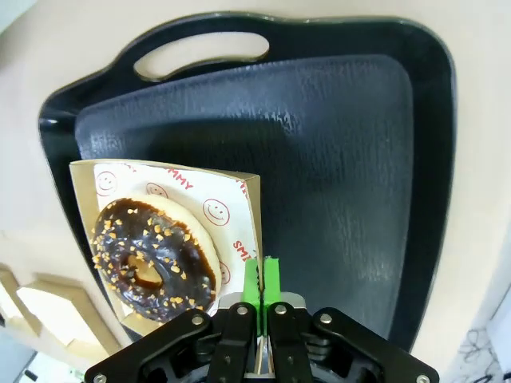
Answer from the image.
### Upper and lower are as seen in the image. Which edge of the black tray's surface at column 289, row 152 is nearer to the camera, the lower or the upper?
the upper edge

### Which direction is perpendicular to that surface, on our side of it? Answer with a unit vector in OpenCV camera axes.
x=-0.18, y=0.41, z=-0.90

